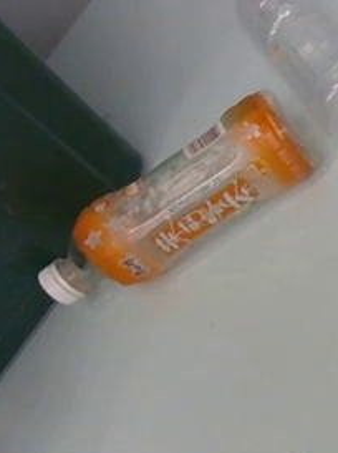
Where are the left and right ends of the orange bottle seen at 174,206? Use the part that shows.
48,293 and 291,125

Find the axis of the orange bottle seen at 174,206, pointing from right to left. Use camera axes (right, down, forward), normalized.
x=-0.76, y=0.59, z=0.27

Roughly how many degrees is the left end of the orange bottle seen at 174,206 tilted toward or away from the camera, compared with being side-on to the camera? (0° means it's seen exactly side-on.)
15 degrees away

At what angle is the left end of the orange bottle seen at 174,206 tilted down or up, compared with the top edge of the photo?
35 degrees down

